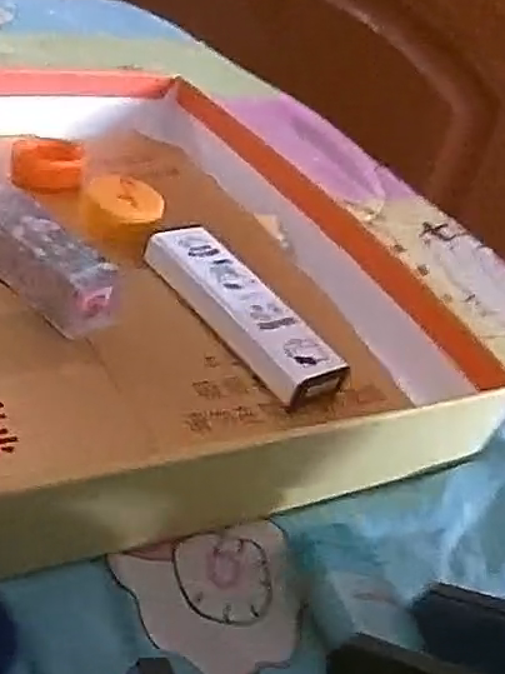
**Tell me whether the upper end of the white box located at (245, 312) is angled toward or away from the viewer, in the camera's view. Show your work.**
Ends: upper (159, 228); lower (327, 400)
Axis, lower to upper (right, down, forward): [-0.62, -0.64, 0.45]
Result: Away from the viewer

